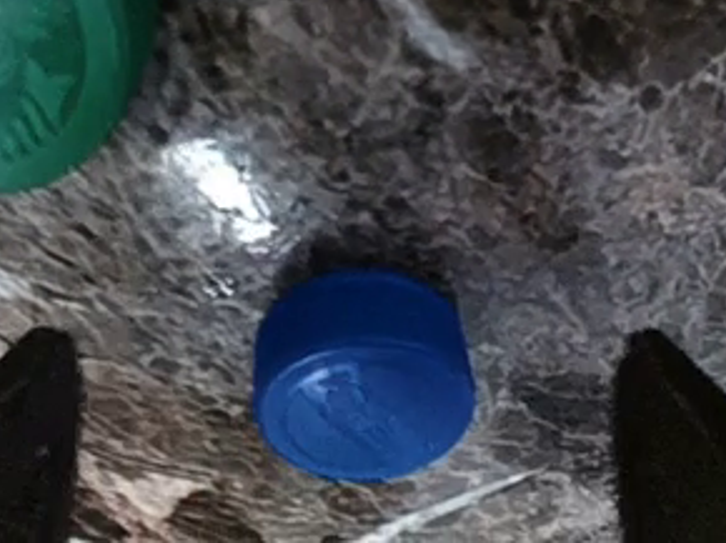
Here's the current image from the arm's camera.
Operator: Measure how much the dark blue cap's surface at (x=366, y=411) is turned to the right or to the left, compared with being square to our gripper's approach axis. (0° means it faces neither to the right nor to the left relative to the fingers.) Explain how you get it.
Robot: Normal (right, down, forward): [0.10, 0.63, -0.77]
Fingers: [-0.01, -0.74, 0.68]
Result: 5 degrees to the right
